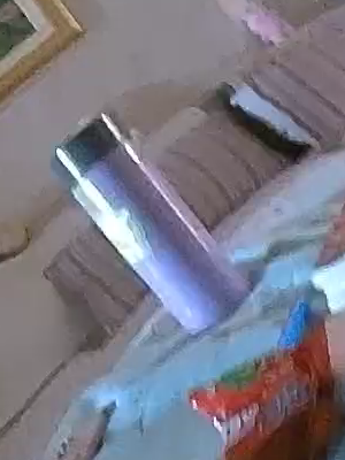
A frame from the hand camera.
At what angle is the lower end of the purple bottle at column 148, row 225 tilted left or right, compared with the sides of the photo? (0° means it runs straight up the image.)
39° right
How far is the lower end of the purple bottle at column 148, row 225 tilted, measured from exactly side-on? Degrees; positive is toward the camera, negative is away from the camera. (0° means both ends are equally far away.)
-1
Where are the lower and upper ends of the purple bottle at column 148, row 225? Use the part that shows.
column 226, row 318 and column 74, row 133
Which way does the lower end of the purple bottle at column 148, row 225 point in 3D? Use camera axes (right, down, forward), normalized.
(0.64, 0.76, 0.04)
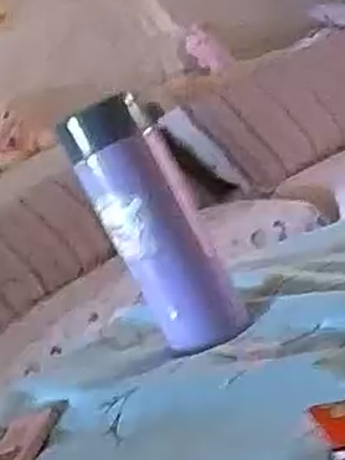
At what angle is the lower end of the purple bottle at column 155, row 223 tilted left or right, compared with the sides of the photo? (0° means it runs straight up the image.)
27° right
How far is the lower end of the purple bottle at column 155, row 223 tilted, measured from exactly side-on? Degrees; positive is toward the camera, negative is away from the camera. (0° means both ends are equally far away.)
-4
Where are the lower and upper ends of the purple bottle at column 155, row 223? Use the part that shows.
column 214, row 345 and column 93, row 103
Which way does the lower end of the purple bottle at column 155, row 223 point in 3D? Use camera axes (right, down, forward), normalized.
(0.42, 0.90, 0.09)
